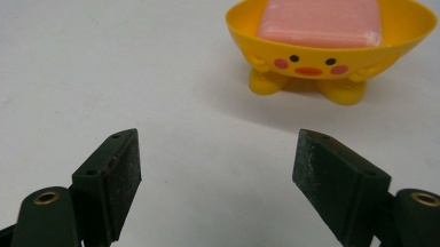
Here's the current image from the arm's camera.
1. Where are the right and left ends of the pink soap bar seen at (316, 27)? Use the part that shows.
(384, 32) and (258, 23)
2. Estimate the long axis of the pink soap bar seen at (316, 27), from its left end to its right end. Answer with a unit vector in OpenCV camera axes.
[0.96, 0.19, -0.23]
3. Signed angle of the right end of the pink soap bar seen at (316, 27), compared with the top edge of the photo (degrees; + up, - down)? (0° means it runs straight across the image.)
-4
